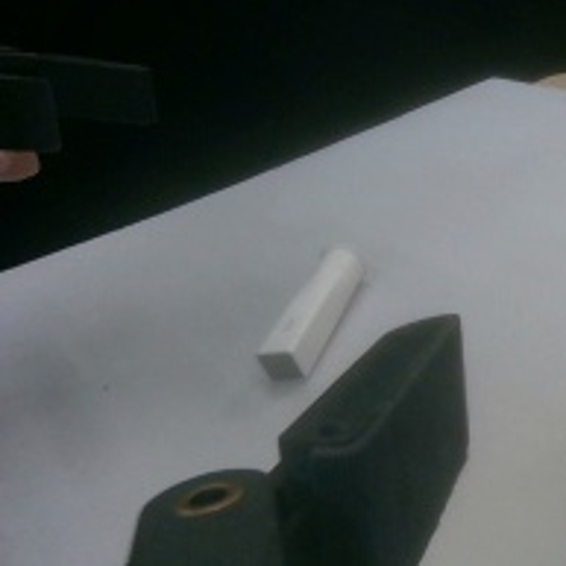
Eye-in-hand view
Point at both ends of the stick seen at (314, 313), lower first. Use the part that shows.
(273, 377) and (353, 252)

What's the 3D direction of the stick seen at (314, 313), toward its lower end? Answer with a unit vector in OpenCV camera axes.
(-0.40, 0.60, -0.69)

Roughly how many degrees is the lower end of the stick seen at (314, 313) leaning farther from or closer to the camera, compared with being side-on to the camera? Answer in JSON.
{"direction": "closer", "degrees": 43}

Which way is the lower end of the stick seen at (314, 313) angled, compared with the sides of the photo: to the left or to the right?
Left

